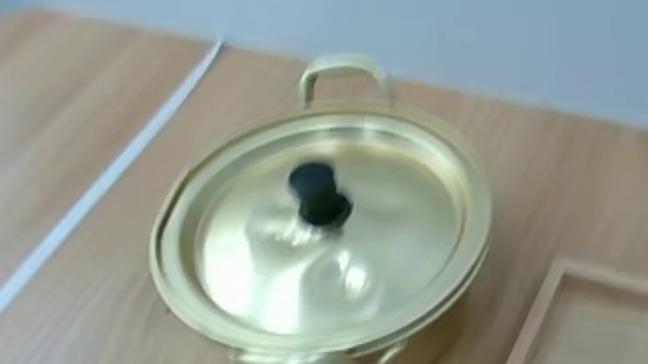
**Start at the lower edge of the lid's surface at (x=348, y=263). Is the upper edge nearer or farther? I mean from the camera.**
farther

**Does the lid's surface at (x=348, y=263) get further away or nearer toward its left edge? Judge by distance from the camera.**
further away

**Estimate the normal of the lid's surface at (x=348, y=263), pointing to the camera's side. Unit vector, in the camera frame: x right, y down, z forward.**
(-0.22, -0.70, -0.68)

